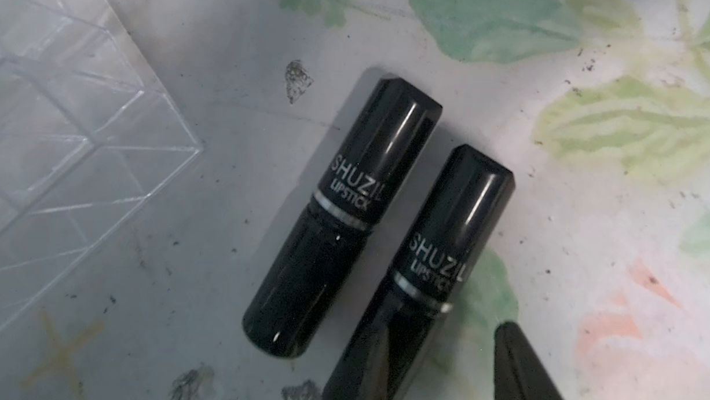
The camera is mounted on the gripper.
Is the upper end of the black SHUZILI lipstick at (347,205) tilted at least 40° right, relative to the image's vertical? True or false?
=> false
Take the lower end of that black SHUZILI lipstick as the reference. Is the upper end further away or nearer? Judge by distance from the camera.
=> nearer
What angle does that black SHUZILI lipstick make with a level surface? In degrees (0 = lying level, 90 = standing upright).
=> 3°
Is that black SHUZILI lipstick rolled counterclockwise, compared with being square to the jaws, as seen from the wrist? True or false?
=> false
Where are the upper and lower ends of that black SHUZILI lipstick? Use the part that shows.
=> (412,86) and (267,352)
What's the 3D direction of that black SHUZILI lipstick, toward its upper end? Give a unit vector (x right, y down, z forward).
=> (0.47, -0.83, -0.30)
